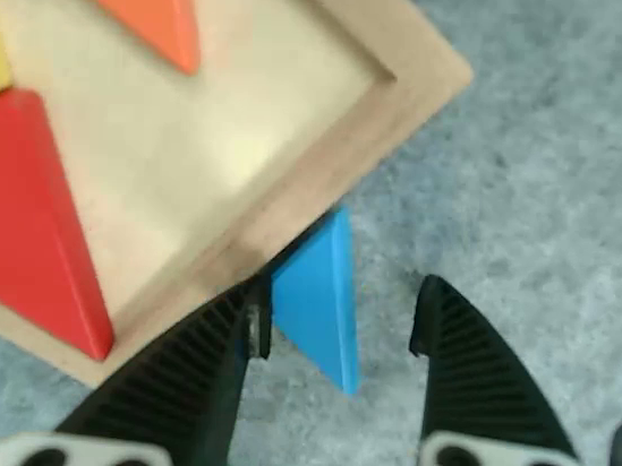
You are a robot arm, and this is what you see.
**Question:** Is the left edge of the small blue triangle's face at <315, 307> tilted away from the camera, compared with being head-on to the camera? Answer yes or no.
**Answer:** Yes.

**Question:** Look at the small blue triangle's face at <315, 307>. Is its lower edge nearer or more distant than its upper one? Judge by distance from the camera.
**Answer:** More distant.

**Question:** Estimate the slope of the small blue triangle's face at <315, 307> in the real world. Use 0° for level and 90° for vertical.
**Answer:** 18 degrees.

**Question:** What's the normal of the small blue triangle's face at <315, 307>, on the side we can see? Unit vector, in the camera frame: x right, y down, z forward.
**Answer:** x=-0.31, y=0.46, z=-0.83

